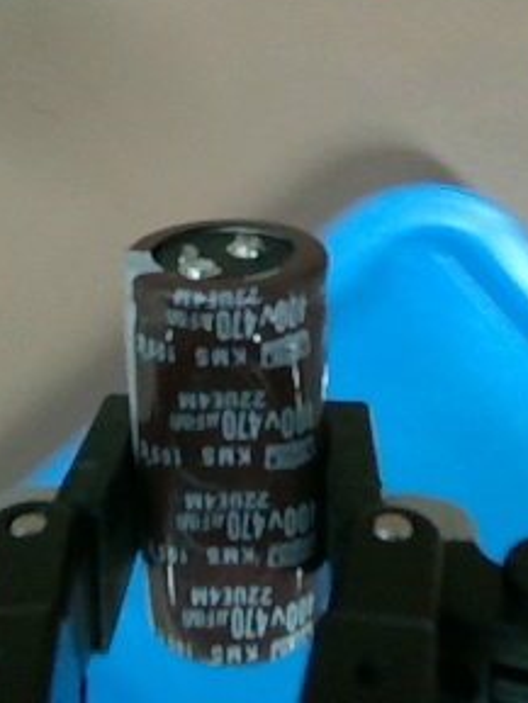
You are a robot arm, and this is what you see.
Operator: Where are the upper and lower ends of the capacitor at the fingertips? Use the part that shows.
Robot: (223, 220) and (236, 666)
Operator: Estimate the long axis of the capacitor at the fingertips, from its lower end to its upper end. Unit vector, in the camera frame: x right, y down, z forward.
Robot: x=-0.02, y=-0.93, z=-0.37
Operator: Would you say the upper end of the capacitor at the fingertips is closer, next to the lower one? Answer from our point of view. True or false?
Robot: True.
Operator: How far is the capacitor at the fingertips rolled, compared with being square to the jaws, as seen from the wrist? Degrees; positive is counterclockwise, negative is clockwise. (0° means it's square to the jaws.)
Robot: 0
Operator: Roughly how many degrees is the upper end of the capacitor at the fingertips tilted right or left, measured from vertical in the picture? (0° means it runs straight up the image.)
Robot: 2° left.
